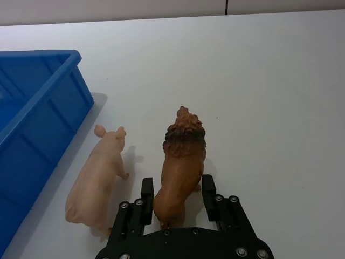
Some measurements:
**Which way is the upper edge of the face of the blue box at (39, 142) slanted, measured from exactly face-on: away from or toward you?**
toward

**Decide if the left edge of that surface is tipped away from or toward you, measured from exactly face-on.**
toward

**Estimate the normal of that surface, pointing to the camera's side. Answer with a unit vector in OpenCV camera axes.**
[0.98, 0.11, -0.14]

